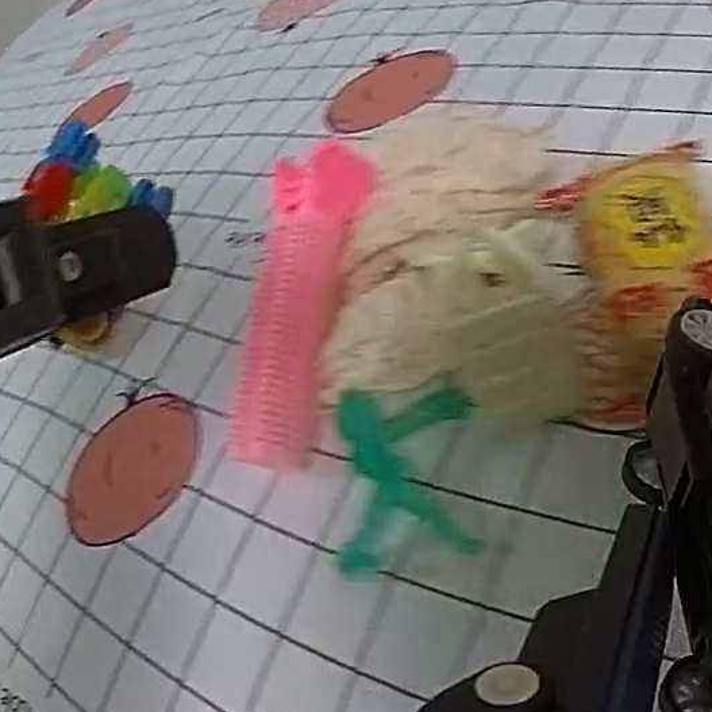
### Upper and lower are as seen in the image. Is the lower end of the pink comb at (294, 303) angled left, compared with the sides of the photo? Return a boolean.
true

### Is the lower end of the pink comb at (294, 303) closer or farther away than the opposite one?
closer

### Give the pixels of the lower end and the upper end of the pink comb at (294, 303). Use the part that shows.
(269, 470) and (330, 138)

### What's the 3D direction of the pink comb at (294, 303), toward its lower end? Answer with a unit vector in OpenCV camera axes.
x=-0.14, y=0.94, z=-0.30

